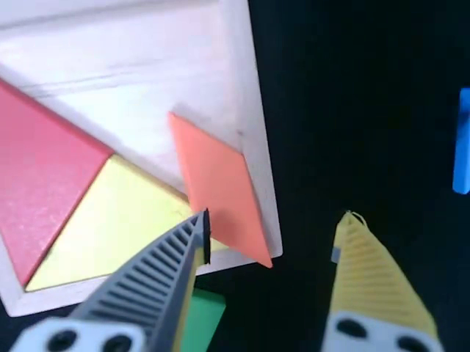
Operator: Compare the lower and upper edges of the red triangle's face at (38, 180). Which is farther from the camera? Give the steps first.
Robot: Normal (right, down, forward): [0.10, 0.23, -0.97]
Result: Lower
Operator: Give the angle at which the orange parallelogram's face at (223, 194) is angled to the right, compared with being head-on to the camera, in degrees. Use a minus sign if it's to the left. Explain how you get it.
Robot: Normal (right, down, forward): [0.07, 0.18, -0.98]
Result: 2
